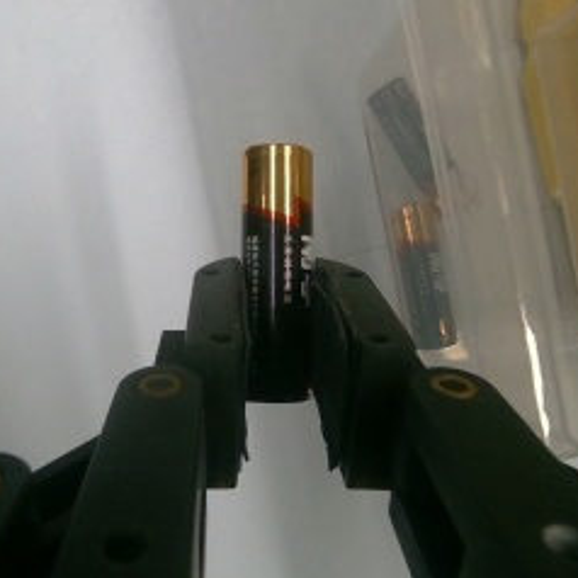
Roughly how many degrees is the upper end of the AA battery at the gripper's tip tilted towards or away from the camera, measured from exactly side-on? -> towards by 8°
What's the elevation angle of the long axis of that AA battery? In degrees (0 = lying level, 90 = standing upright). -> 9°
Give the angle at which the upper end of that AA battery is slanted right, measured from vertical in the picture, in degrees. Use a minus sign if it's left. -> 0
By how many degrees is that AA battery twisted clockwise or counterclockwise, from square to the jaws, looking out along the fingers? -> counterclockwise by 1°
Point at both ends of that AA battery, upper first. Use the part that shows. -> (281,144) and (281,402)
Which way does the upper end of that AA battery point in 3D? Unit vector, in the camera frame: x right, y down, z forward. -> [0.00, -0.99, -0.17]
